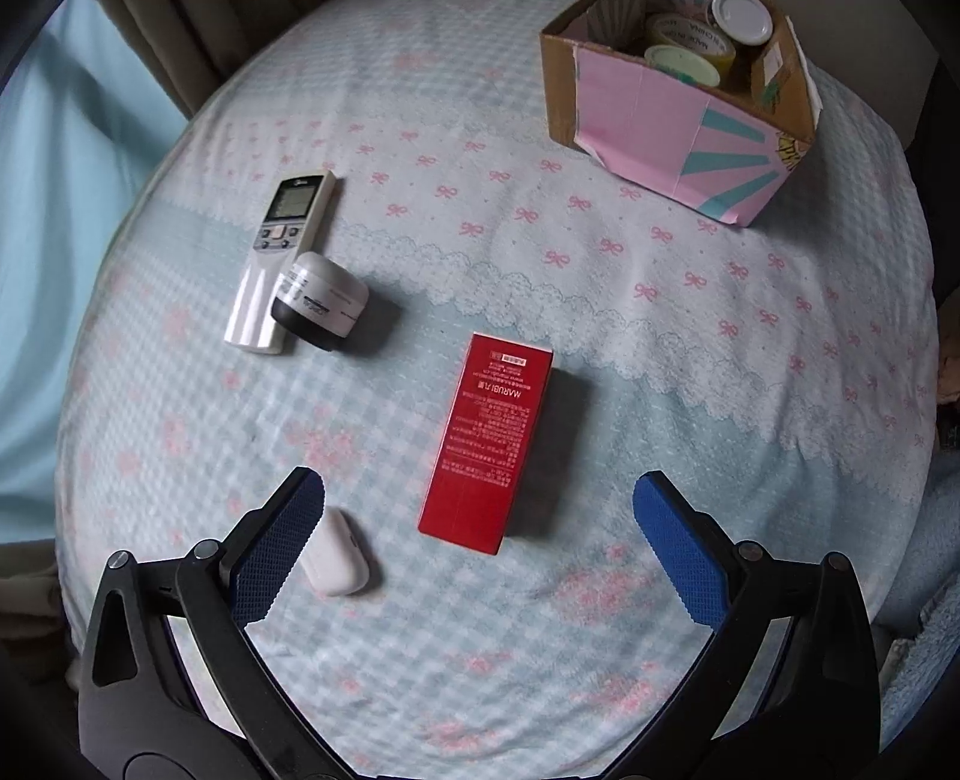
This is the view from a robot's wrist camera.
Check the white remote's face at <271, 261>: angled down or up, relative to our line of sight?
up

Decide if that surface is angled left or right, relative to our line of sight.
left

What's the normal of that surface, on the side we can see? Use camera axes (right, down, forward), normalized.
[-0.12, -0.13, -0.98]

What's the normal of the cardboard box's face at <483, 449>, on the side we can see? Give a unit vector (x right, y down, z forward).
[-0.13, -0.12, -0.98]

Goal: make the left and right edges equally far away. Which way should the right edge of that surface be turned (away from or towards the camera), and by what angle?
turn it 7° away from the camera

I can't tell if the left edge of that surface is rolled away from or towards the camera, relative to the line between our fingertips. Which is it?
away from the camera

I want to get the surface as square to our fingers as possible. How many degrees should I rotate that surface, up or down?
turn it 25° down

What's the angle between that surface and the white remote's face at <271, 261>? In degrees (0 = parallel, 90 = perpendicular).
1°

